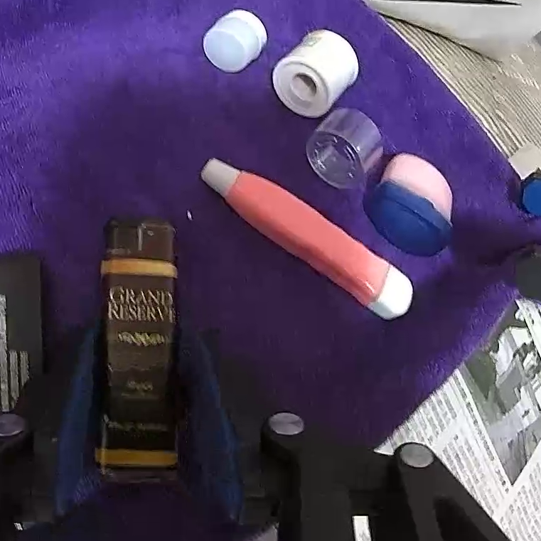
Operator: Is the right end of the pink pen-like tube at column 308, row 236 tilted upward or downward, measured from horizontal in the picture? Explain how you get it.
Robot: Ends: right column 407, row 310; left column 204, row 166
Result: Downward.
